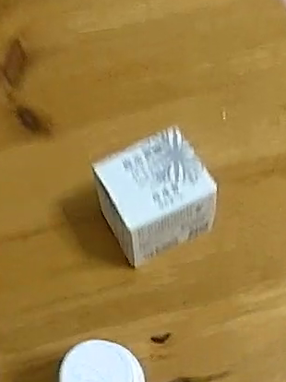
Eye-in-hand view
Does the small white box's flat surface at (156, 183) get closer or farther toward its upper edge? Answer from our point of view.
farther
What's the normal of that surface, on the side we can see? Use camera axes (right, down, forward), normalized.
x=0.00, y=-0.43, z=-0.90
